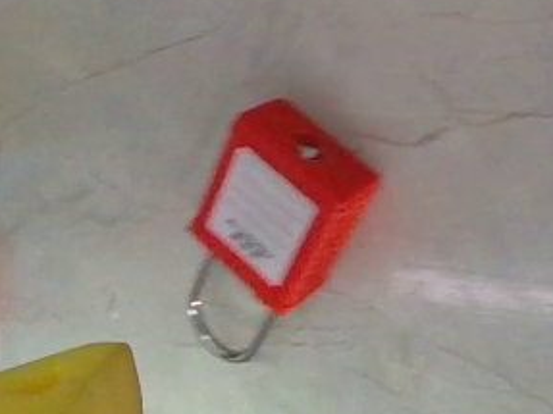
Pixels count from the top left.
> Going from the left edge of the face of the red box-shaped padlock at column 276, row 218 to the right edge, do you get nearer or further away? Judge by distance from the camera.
Nearer
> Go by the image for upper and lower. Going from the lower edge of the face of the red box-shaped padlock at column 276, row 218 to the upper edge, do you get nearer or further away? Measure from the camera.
Nearer
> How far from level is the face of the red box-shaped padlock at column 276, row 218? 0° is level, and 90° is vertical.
1 degree
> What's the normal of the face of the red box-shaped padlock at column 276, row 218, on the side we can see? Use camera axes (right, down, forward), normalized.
x=-0.61, y=0.34, z=-0.72
